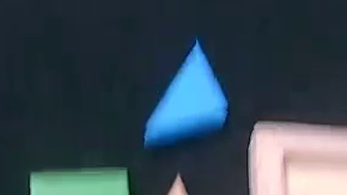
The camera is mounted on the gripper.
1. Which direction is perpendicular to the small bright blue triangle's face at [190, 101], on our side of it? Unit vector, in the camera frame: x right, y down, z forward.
(0.04, -0.59, -0.80)
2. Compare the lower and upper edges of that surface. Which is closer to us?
the lower edge
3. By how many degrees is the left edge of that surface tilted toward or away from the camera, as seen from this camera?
5 deg toward the camera
